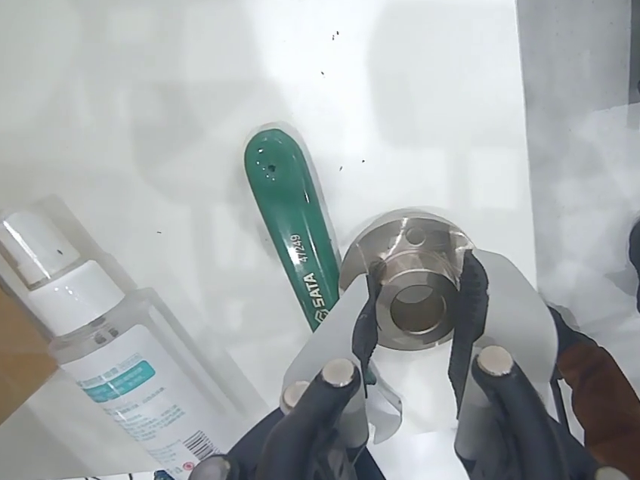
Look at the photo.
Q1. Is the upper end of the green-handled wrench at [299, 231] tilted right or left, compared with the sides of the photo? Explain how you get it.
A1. Ends: upper [266, 129]; lower [329, 324]
Result: Left.

